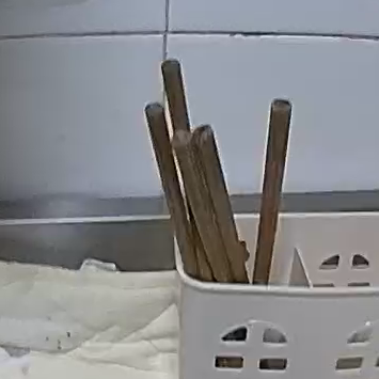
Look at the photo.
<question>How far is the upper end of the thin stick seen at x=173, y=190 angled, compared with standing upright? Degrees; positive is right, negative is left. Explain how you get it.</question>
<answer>Ends: upper x=151, y=103; lower x=194, y=278
Axis, lower to upper (right, down, forward): (-0.14, -0.67, -0.73)
Up: (0.04, -0.87, -0.48)
Result: -11</answer>
